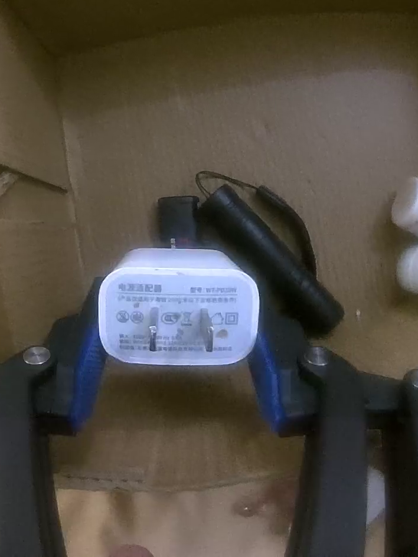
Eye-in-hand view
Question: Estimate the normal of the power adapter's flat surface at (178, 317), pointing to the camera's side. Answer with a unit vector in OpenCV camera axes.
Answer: x=0.15, y=0.02, z=-0.99

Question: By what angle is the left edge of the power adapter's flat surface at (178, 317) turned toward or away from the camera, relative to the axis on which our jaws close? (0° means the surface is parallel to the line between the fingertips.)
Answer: Toward the camera by 3°

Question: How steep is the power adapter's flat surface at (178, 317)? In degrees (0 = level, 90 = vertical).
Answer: 13°

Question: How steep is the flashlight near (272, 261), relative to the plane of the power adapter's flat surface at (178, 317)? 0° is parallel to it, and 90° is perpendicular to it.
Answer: 3°

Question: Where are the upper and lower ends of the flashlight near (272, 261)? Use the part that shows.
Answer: (209, 194) and (334, 329)

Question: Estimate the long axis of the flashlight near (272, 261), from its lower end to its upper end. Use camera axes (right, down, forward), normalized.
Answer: x=-0.68, y=-0.74, z=-0.06

